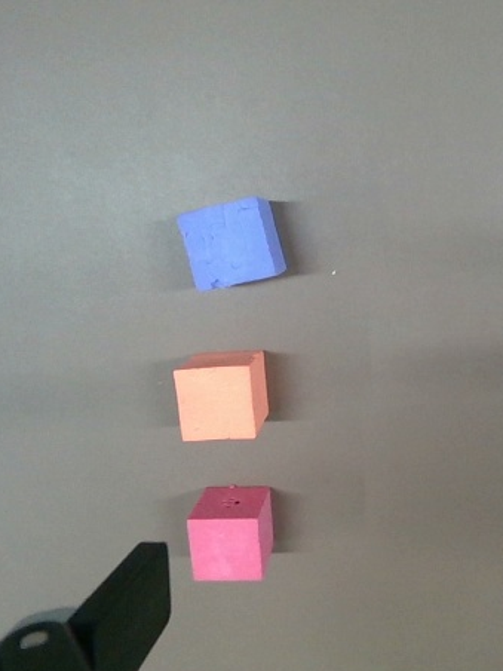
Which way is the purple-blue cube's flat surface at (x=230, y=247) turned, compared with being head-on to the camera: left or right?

Left

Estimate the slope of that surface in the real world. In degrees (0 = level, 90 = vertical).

1 deg

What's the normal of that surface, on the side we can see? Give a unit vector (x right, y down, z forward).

(-0.20, 0.17, -0.97)

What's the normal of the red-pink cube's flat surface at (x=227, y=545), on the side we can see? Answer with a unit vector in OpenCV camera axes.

(-0.20, 0.19, -0.96)

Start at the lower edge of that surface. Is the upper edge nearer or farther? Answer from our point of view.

Nearer

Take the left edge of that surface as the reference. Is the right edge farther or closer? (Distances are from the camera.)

Closer

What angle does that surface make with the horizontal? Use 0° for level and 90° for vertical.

1 deg

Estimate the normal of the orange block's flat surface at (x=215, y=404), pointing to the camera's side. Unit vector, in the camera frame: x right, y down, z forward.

(-0.19, 0.20, -0.96)

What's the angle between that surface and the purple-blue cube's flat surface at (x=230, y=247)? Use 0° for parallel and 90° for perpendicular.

2 deg

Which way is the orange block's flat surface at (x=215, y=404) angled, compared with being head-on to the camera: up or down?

Down

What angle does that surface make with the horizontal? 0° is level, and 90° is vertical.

1 deg

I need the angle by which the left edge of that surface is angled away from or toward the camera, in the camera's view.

15 deg away

